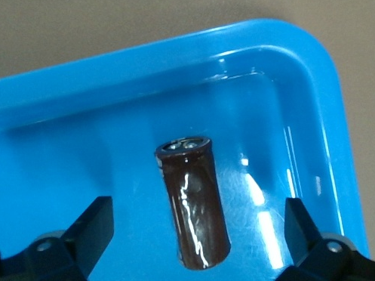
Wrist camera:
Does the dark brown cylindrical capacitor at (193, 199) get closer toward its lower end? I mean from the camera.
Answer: Nope.
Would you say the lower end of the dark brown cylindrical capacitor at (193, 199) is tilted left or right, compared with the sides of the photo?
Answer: Right.
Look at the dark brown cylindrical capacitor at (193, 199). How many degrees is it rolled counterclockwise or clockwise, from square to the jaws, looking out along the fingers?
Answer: Counterclockwise by 10°.
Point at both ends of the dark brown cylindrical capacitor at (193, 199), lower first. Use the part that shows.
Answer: (209, 267) and (179, 138)
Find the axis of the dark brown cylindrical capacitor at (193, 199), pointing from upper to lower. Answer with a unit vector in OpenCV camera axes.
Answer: [0.22, 0.94, 0.25]
